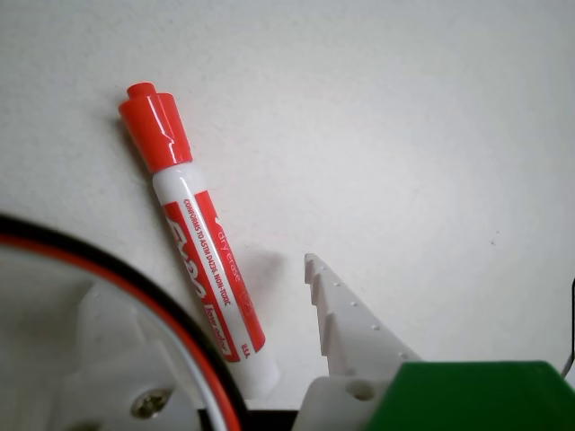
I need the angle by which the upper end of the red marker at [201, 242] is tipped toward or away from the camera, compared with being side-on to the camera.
8° toward.
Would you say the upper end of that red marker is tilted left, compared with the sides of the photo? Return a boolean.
True
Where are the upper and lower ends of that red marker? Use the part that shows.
[138, 83] and [262, 397]
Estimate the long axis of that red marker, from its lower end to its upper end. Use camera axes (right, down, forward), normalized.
x=-0.33, y=-0.94, z=-0.13
